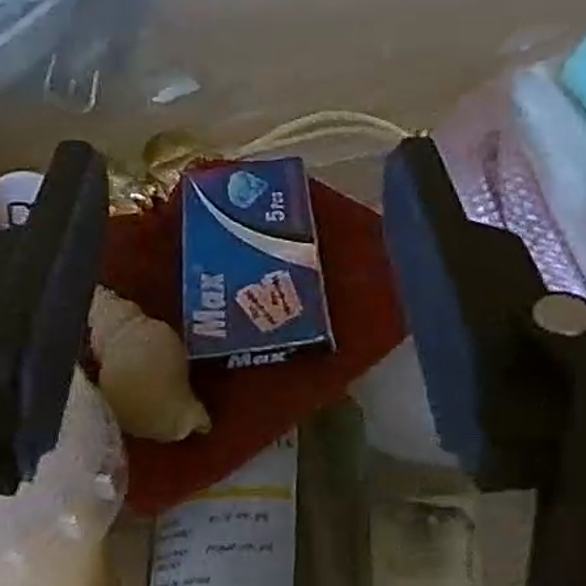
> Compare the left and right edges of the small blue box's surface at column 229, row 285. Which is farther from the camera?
left
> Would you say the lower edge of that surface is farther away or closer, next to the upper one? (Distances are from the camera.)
closer
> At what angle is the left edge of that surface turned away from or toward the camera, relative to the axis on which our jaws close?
away by 9°
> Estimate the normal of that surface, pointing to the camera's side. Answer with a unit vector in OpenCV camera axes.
[-0.11, -0.53, -0.84]
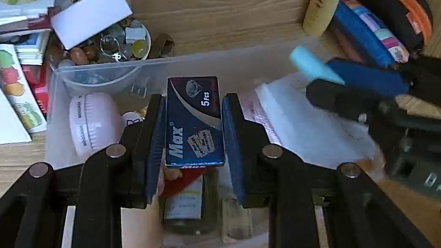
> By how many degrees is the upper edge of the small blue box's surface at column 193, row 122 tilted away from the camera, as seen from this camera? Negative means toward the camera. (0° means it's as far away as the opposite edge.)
21
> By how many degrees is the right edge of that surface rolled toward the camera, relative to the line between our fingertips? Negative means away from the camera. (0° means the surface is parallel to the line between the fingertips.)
3
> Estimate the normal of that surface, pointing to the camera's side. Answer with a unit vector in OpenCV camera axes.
[0.05, -0.36, -0.93]
